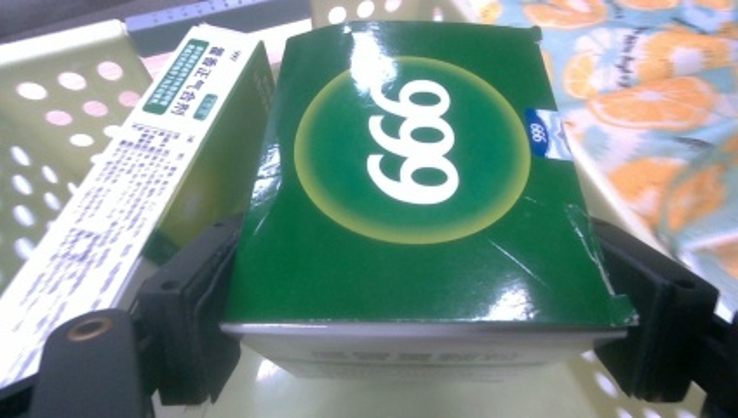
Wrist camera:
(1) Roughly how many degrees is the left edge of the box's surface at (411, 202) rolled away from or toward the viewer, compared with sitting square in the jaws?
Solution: 2° away
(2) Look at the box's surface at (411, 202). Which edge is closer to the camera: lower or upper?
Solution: Lower
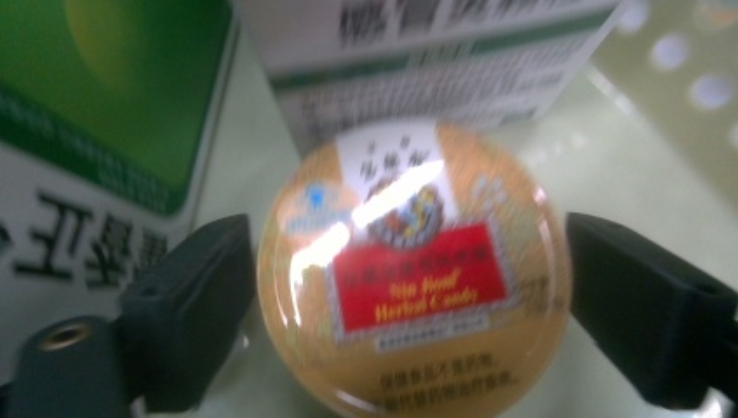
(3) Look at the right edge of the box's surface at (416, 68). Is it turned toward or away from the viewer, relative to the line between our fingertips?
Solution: Away
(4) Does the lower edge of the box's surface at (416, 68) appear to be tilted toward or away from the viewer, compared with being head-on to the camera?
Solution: Away
